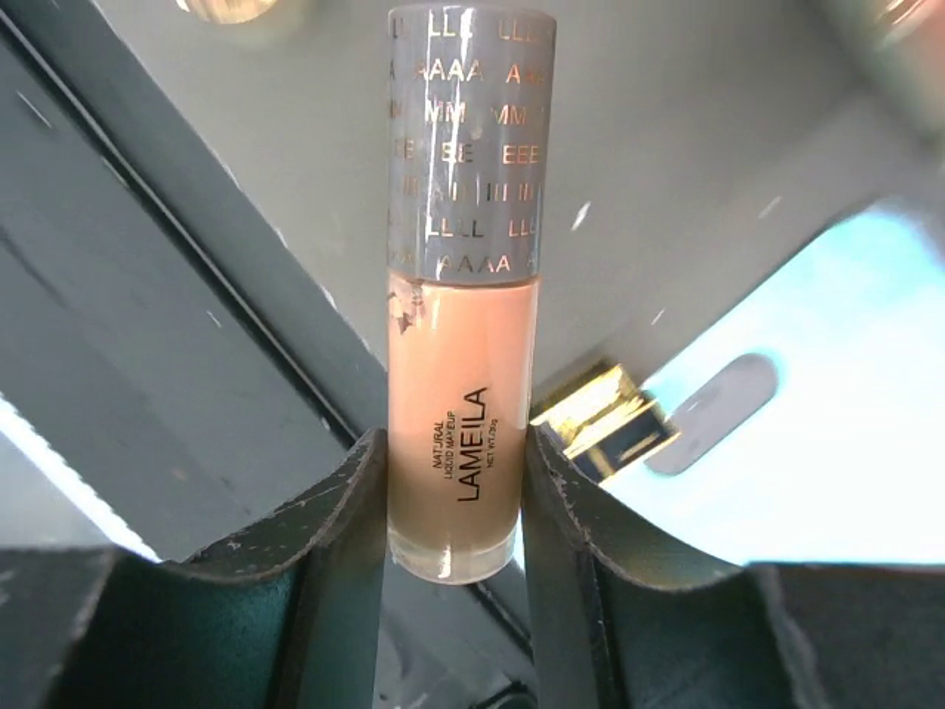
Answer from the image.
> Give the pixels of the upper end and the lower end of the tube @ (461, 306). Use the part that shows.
(468, 4) and (456, 584)
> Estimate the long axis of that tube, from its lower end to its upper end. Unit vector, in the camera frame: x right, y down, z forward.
(0.03, -0.96, -0.29)
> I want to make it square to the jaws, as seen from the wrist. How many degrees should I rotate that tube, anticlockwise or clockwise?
Turn it 1 deg anticlockwise
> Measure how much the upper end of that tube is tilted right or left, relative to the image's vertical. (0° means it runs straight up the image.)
1 deg right
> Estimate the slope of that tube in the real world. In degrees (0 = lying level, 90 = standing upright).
5 deg
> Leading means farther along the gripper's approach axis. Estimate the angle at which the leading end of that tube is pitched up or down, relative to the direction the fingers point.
57 deg up
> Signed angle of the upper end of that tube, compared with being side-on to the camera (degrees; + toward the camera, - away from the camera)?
15
